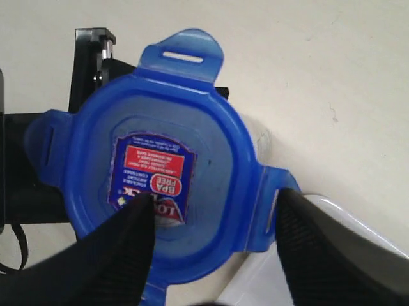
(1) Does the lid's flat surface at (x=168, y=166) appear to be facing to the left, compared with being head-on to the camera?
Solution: yes
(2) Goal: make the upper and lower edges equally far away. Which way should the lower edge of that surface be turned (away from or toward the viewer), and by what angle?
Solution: turn it toward the viewer by 8 deg
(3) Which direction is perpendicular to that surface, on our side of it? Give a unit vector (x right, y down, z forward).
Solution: [-0.25, 0.08, -0.97]
